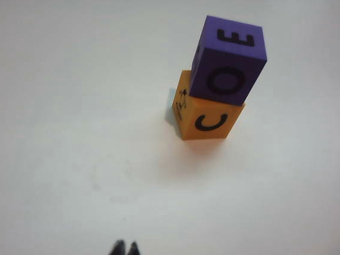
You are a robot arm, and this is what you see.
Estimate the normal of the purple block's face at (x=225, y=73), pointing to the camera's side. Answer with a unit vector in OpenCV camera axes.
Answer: (-0.12, 0.73, -0.67)
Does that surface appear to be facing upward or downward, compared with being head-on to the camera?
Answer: downward
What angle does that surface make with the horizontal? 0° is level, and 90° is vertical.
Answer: 90°
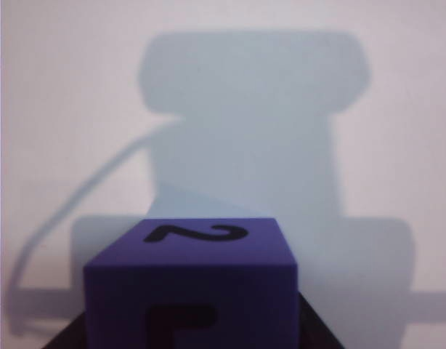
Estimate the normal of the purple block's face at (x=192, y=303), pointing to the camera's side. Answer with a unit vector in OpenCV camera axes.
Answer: (-0.01, 0.03, -1.00)
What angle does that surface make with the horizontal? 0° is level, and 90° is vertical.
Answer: 4°
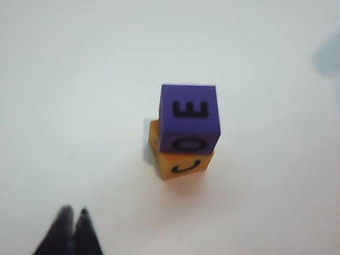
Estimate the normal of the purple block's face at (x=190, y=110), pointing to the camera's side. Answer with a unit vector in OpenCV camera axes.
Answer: (0.09, -0.45, -0.89)
